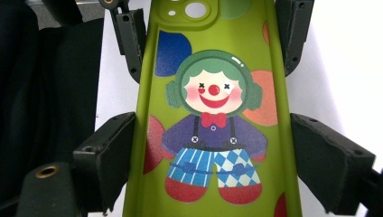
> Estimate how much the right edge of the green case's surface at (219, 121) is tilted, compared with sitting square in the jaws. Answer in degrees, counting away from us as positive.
-1
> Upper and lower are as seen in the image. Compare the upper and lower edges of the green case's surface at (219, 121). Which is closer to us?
Lower
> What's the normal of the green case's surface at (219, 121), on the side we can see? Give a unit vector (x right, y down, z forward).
[-0.01, -0.33, -0.94]
